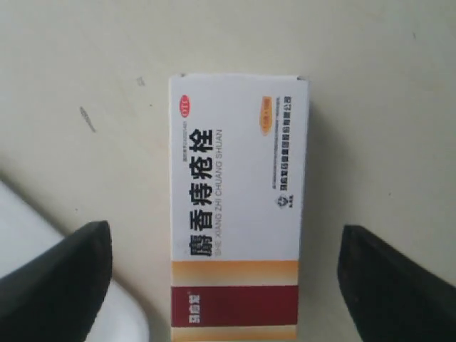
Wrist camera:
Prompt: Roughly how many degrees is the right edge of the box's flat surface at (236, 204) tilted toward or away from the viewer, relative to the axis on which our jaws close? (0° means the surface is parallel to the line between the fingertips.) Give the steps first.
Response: Normal (right, down, forward): (0.05, 0.20, -0.98)
Line between the fingertips: (1.00, 0.00, 0.00)
Result: 3 degrees away from the viewer

